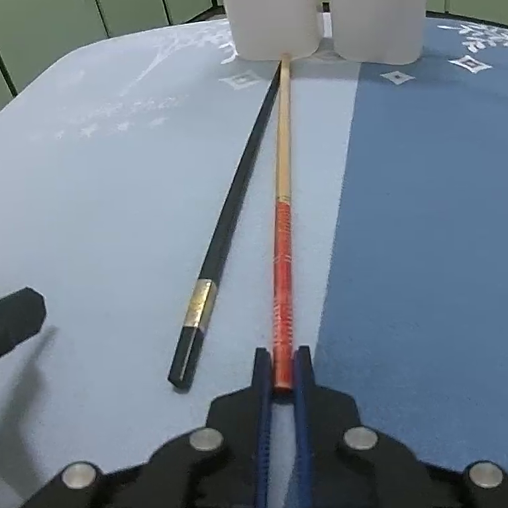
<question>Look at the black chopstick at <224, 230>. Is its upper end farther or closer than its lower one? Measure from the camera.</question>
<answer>Farther.</answer>
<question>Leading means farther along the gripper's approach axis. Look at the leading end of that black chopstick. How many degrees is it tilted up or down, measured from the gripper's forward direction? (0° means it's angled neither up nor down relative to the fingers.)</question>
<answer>Up by 37 degrees.</answer>
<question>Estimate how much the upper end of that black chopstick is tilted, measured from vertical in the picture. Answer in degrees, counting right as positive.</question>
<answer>18</answer>
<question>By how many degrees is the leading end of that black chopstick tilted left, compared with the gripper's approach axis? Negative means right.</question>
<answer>-10</answer>
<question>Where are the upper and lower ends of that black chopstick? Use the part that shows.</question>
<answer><280, 71> and <176, 390></answer>
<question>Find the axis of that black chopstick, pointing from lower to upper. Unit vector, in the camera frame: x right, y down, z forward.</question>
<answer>(0.19, -0.76, 0.62)</answer>
